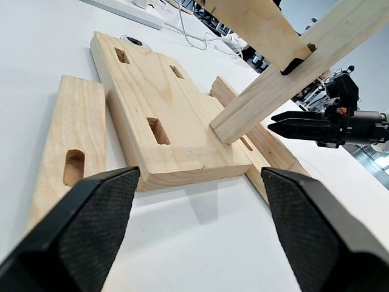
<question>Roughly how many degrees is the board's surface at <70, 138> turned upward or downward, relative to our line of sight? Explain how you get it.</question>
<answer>Normal (right, down, forward): (0.47, -0.69, -0.55)
Result: 46 deg upward</answer>
